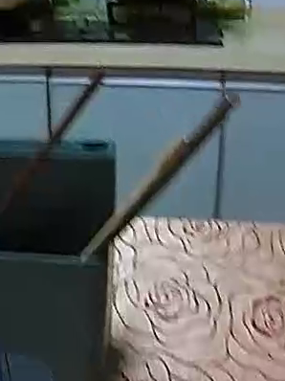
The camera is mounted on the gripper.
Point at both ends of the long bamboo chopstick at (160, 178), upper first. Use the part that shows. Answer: (235, 95) and (81, 258)
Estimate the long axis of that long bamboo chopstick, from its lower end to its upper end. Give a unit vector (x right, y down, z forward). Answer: x=0.59, y=-0.61, z=-0.53
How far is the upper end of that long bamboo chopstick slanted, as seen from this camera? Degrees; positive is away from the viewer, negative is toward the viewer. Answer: -31
